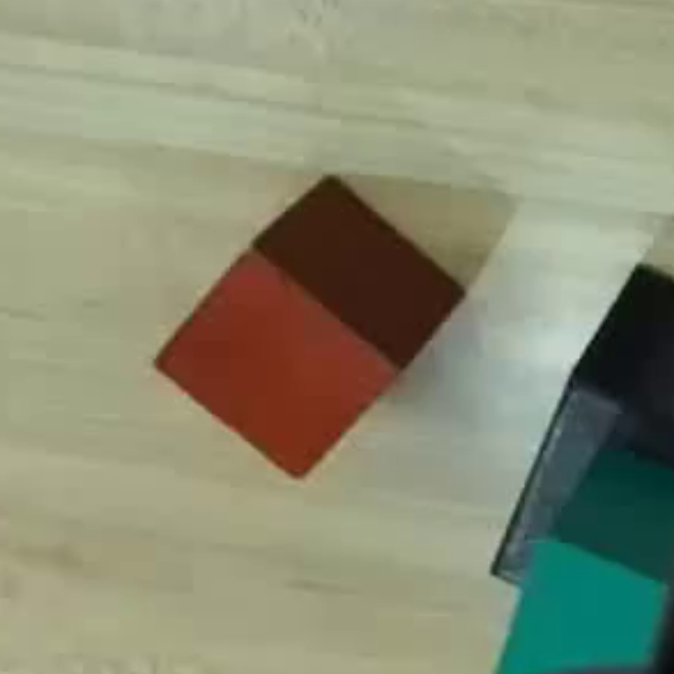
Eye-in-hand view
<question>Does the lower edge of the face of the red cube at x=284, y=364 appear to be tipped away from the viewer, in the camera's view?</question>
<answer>yes</answer>
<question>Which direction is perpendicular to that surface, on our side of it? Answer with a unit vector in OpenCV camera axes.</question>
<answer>x=-0.41, y=0.44, z=-0.80</answer>
